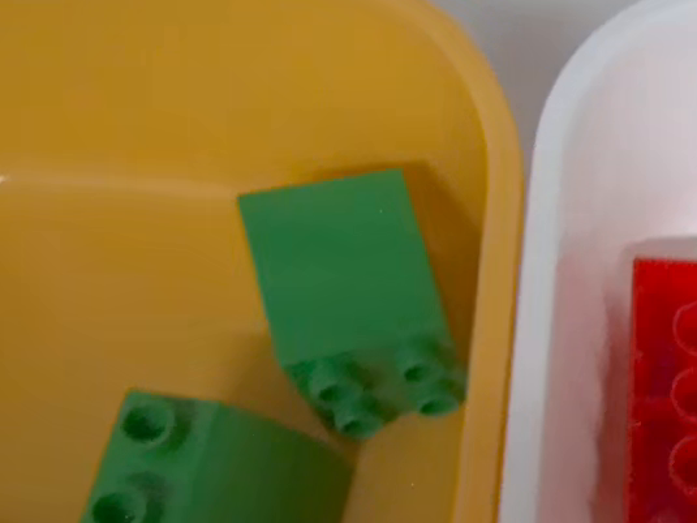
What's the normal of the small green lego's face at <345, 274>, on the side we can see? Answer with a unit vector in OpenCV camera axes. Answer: x=-0.28, y=-0.51, z=-0.82
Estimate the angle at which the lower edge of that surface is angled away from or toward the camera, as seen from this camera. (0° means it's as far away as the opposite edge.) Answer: 31° toward the camera
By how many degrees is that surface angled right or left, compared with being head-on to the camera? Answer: 19° left
